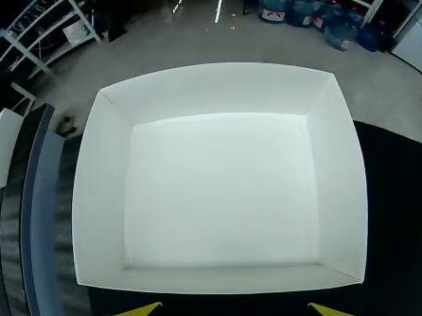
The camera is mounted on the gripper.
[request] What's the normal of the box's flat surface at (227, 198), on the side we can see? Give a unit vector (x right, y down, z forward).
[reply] [-0.12, -0.35, -0.93]
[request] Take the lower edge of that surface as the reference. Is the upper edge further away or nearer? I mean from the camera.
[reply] Further away
